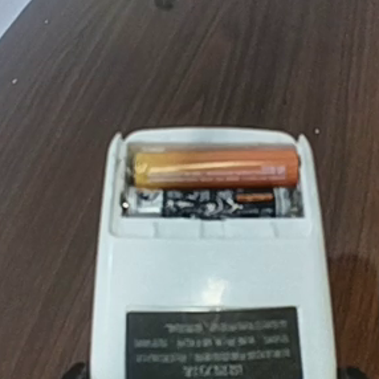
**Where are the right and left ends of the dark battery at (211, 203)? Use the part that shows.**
(298, 202) and (123, 203)

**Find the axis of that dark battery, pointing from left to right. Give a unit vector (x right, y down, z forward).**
x=1.00, y=0.00, z=0.01

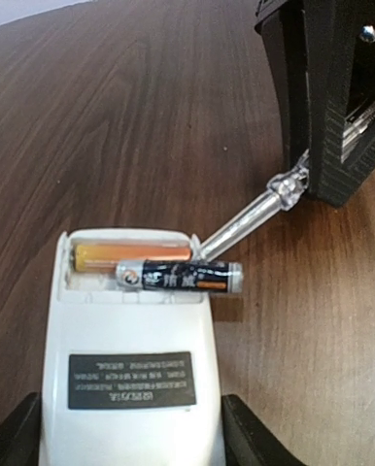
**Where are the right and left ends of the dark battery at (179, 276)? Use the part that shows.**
(242, 277) and (115, 274)

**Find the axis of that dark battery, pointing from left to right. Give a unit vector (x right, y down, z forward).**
x=1.00, y=0.00, z=-0.09

